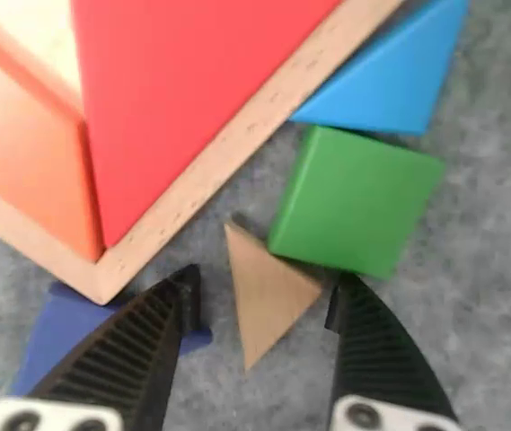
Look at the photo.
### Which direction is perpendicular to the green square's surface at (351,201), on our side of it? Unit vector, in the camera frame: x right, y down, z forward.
[0.14, 0.37, -0.92]

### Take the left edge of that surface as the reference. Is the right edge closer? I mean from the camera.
no

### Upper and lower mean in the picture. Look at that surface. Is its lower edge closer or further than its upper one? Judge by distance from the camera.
further

